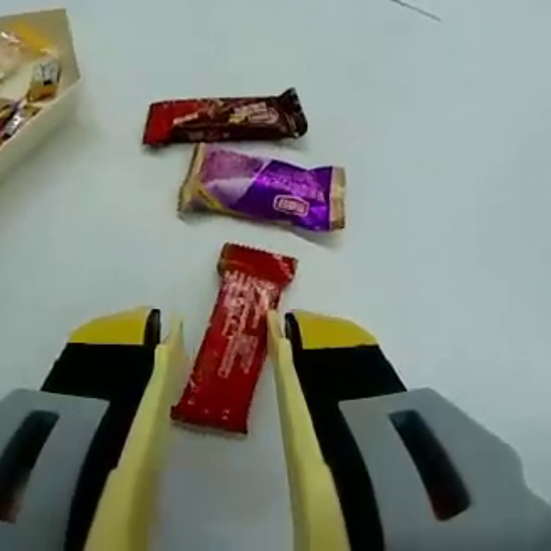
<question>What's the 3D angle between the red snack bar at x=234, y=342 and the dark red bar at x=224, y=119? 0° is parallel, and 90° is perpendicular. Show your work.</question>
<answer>Ends: lower x=209, y=431; upper x=257, y=250
Axis, upper to lower (right, down, forward): x=-0.18, y=0.93, z=-0.31
Other ends: right x=306, y=117; left x=142, y=122
Other axis, left to right: x=0.99, y=-0.06, z=0.13
Result: 74 deg</answer>
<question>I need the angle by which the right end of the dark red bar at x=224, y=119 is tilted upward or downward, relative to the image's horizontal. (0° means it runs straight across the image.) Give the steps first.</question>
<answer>Ends: right x=306, y=117; left x=142, y=122
Result: up by 2 deg</answer>
